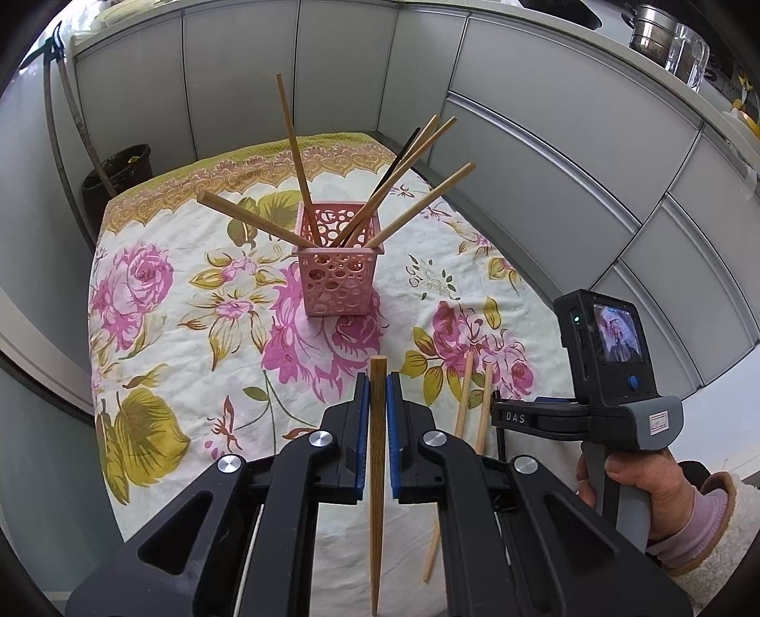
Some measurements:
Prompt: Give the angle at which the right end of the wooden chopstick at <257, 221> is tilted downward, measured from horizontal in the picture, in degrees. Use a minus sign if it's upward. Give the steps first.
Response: Ends: right <317, 249>; left <197, 194>
Result: 25

